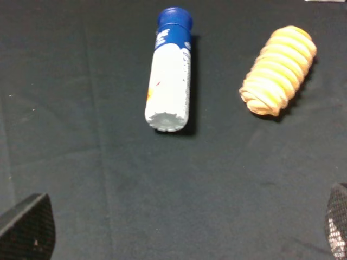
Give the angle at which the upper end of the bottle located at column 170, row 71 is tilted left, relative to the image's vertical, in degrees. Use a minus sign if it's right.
-5

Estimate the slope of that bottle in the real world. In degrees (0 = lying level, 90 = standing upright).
1 degree

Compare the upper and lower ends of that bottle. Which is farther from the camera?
the upper end

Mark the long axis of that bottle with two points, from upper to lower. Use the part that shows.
column 175, row 7 and column 165, row 131

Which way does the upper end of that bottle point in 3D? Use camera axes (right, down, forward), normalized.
[0.06, -0.85, 0.52]

